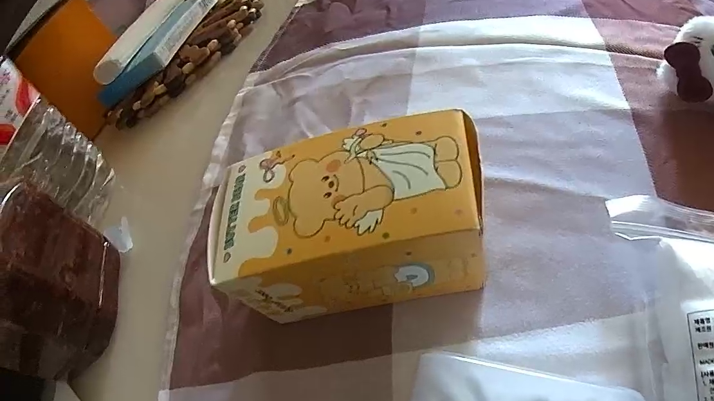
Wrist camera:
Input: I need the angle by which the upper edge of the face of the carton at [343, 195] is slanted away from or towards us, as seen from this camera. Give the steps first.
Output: Normal (right, down, forward): x=-0.29, y=-0.52, z=-0.80
Result: Away from us by 34°
